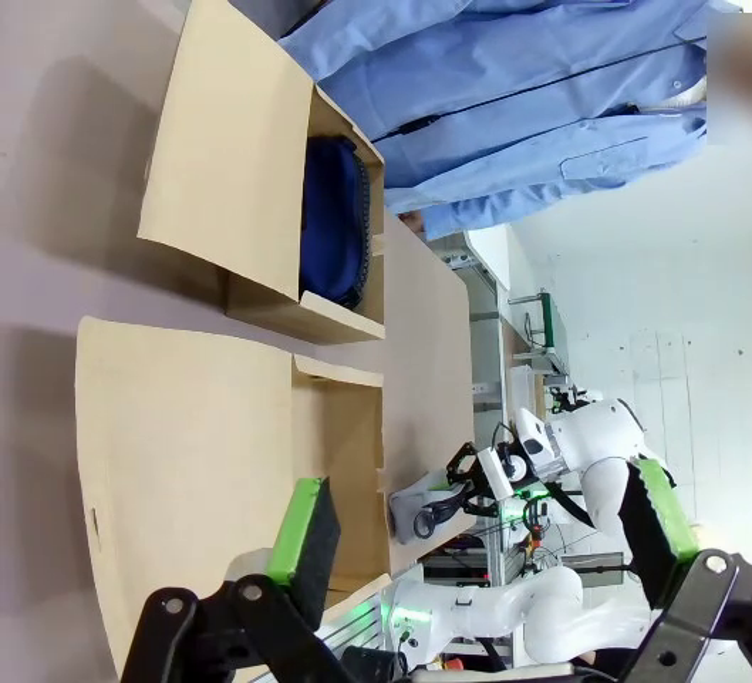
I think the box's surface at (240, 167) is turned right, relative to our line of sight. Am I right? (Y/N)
Y
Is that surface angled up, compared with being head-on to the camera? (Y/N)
Y
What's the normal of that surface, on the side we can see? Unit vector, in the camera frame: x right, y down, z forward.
[0.93, -0.08, -0.36]
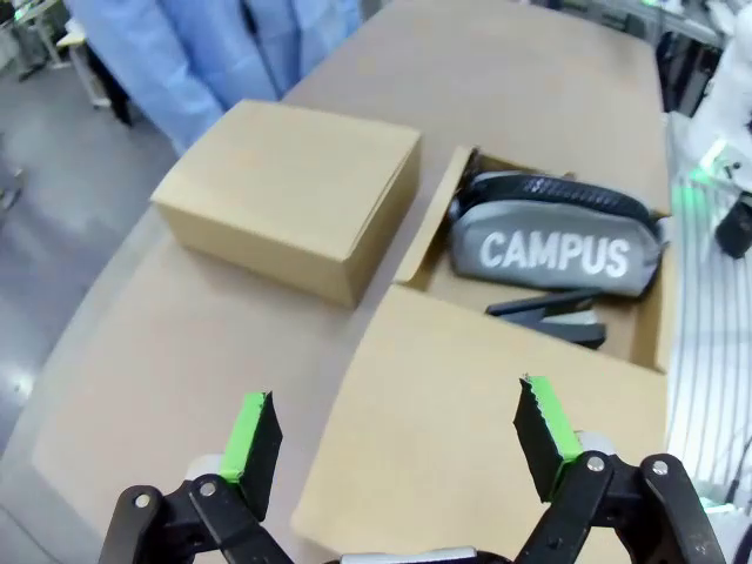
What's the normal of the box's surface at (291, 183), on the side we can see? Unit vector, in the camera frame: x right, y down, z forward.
[-0.06, -0.51, -0.86]
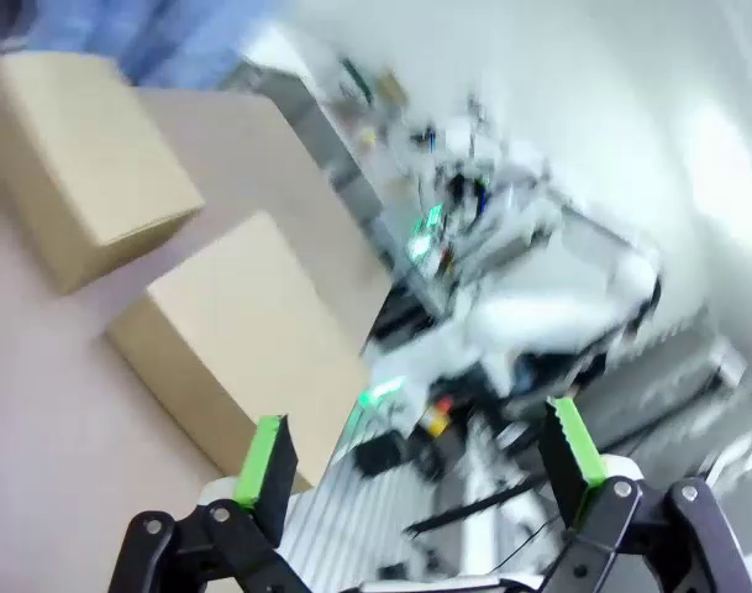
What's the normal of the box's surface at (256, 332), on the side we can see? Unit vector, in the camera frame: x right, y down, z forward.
[0.83, -0.42, -0.37]
